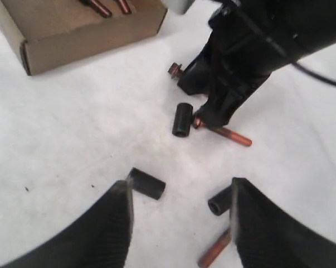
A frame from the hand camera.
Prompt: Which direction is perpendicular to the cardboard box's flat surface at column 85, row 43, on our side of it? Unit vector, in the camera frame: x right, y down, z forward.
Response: [0.58, 0.76, -0.27]

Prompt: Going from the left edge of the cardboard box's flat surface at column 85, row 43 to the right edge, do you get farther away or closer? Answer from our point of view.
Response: farther away

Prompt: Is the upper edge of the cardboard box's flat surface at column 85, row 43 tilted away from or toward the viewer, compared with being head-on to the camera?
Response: toward

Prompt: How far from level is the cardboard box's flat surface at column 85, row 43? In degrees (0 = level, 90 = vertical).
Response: 83 degrees

